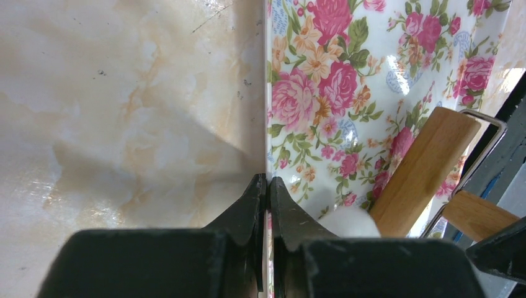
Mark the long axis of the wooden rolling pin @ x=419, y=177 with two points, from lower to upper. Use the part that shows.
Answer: x=381, y=235 and x=460, y=113
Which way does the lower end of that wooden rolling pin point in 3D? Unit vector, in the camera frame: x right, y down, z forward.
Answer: x=-0.44, y=0.87, z=0.21
